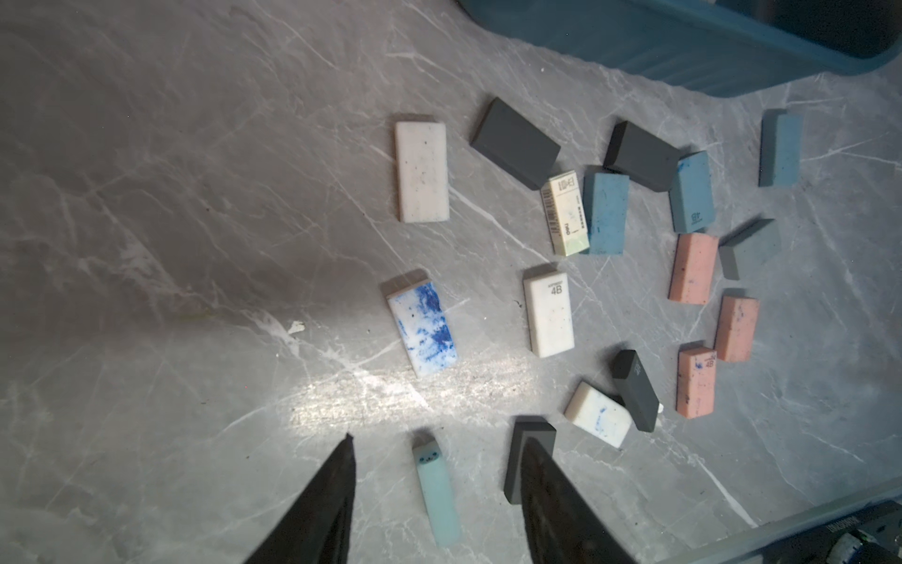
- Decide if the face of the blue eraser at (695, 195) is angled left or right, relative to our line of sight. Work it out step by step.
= Normal (right, down, forward): x=0.29, y=0.15, z=-0.95
Result: Right.
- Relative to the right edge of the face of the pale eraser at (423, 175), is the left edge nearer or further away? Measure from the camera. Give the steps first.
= Normal (right, down, forward): x=0.29, y=0.14, z=-0.95
Result: Nearer.
